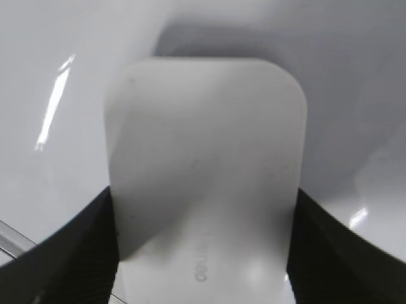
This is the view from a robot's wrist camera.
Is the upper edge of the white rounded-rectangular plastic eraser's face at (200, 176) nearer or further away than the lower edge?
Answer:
Nearer.
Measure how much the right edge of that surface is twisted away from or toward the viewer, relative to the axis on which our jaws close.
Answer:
Toward the viewer by 3°.
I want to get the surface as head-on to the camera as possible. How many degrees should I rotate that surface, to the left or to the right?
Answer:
Turn it to the right by 2°.
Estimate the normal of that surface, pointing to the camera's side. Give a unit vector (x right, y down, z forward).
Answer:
(-0.02, 0.29, -0.96)
